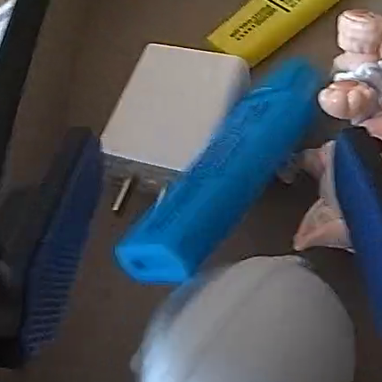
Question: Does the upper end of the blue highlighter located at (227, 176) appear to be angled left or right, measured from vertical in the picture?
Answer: Right.

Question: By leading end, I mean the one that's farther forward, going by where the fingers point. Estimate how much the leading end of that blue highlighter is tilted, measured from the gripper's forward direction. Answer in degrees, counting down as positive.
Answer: -6

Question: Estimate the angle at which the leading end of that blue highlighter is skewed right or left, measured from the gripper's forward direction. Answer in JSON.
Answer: {"direction": "right", "degrees": 26}

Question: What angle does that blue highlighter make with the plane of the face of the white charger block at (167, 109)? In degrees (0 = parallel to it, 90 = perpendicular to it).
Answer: 23 degrees.

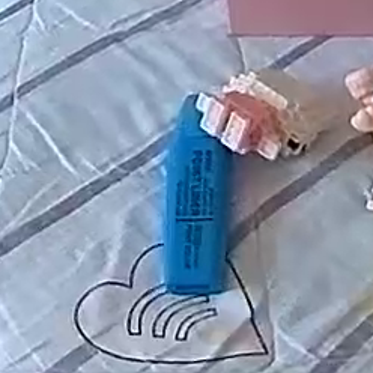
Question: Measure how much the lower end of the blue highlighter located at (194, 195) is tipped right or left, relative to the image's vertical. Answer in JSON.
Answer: {"direction": "none", "degrees": 0}

